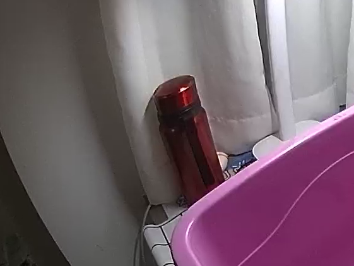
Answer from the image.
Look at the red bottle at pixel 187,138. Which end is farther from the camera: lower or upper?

lower

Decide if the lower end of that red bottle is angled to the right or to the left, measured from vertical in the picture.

right

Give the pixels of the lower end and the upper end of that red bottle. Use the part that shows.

208,196 and 170,79

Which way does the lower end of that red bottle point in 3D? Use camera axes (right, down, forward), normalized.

(0.34, 0.88, 0.33)

